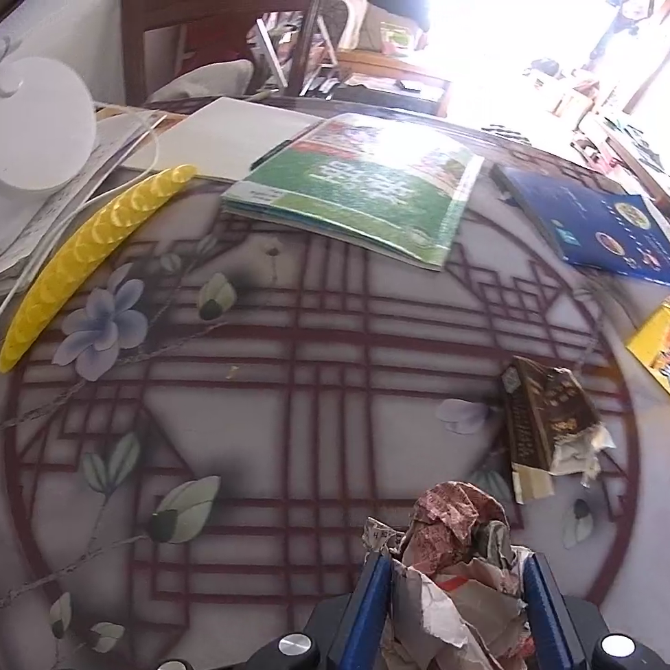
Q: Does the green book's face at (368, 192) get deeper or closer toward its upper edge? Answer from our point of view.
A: Deeper
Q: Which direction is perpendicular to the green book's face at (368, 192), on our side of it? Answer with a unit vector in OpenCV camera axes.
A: [0.15, -0.63, -0.76]
